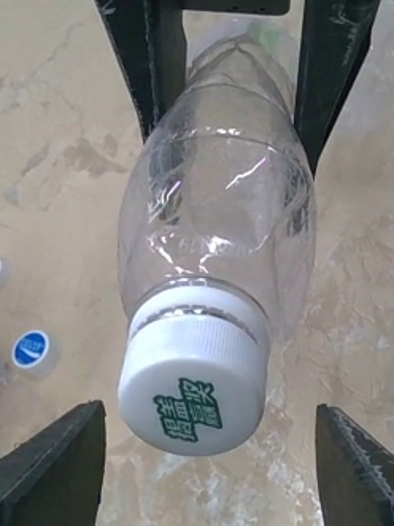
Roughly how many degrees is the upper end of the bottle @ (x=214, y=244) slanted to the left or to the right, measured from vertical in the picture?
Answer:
9° to the right
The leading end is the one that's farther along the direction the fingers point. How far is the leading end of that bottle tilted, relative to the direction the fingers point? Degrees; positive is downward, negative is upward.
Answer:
-8
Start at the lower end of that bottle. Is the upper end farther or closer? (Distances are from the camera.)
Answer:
farther
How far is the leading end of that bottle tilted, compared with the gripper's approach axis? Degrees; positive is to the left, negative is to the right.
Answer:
-6
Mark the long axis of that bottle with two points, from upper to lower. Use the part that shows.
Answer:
(x=249, y=20) and (x=181, y=454)
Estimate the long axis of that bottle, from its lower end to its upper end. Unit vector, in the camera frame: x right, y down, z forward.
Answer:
[0.13, -0.77, 0.63]
